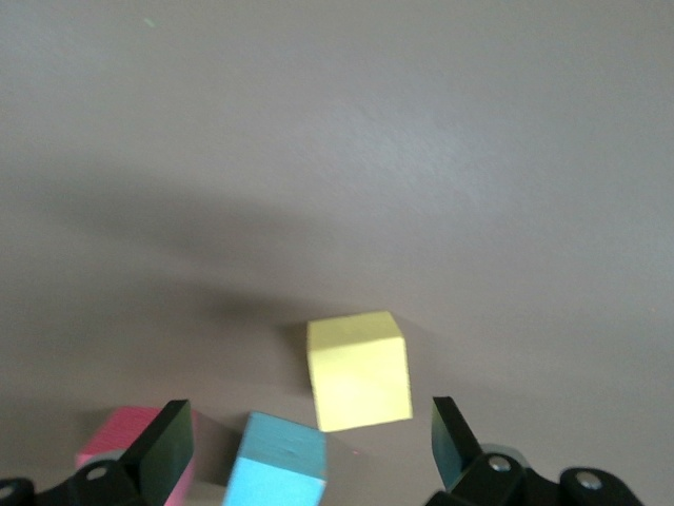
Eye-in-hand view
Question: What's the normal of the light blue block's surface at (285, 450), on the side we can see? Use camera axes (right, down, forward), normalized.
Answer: (0.35, -0.92, -0.18)

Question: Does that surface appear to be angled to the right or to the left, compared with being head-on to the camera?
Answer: Right.

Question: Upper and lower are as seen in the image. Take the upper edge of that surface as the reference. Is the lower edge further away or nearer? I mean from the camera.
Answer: Nearer.

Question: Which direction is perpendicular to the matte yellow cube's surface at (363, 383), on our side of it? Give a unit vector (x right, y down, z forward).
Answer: (0.06, 0.15, -0.99)

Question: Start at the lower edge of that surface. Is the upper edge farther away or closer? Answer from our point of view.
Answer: Closer.

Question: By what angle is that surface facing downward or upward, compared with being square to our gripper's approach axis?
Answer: Down by 2°.

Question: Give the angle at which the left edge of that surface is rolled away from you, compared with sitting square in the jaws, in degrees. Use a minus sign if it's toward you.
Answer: -3

